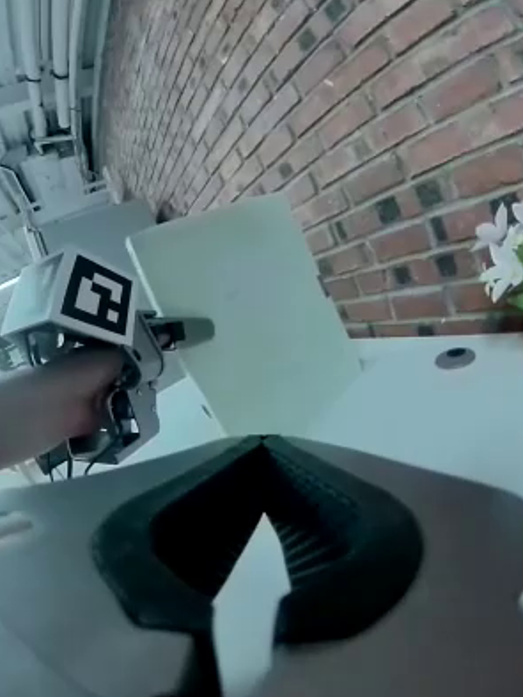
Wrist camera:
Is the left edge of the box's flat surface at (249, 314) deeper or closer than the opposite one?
Closer.

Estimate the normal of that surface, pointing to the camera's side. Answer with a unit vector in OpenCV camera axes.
x=0.48, y=0.06, z=-0.87

